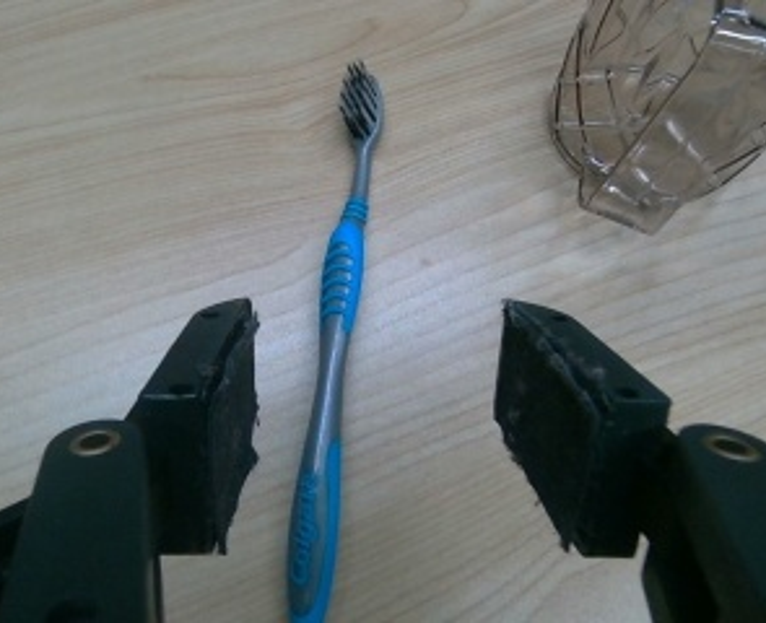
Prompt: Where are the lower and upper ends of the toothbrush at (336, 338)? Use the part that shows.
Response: (298, 622) and (372, 64)

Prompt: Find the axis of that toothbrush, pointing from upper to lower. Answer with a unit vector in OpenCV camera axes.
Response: (-0.08, 0.89, -0.46)

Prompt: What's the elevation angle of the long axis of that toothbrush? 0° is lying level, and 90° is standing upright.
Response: 1°

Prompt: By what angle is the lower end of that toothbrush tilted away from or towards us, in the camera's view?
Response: 30° towards

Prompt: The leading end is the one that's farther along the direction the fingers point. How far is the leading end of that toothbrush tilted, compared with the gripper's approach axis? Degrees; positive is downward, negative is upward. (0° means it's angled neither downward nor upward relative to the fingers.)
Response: -46

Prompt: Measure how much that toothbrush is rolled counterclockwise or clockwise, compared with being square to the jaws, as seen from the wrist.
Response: 10° CW

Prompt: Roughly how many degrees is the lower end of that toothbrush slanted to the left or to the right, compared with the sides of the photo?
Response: 8° left

